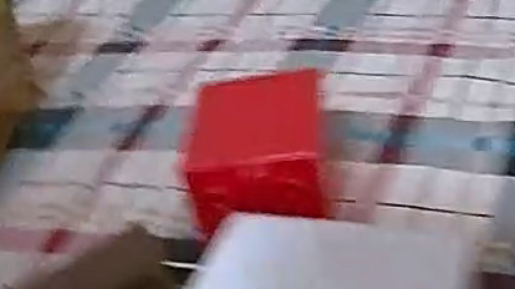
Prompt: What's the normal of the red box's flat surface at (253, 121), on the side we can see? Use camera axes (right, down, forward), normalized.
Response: x=-0.18, y=-0.78, z=-0.59

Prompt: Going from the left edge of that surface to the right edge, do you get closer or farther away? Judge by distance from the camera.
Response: Closer

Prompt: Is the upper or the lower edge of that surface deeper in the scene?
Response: Upper

